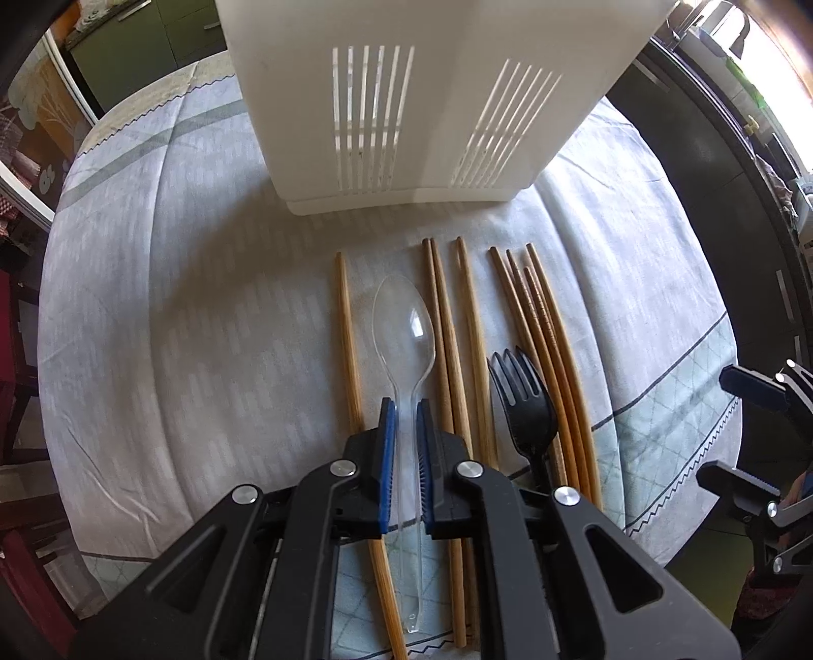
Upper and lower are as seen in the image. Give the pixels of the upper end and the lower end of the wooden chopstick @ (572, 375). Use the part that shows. (527, 244) and (597, 510)
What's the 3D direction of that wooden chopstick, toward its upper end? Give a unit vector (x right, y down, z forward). x=-0.26, y=-0.95, z=0.19
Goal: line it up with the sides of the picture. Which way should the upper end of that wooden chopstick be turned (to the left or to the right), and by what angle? turn it 15° right
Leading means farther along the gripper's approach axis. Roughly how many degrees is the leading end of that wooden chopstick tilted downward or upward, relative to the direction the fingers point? 64° up
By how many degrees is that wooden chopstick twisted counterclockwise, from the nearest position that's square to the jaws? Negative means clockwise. 17
